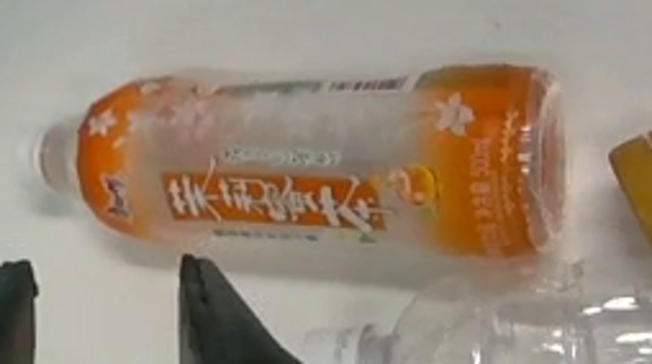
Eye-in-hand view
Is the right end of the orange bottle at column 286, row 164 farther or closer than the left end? Closer
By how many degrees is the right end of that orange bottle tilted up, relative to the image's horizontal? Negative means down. 1
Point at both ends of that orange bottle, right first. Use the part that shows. column 563, row 161 and column 27, row 166
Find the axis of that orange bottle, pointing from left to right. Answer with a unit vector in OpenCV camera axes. [0.92, 0.00, -0.38]
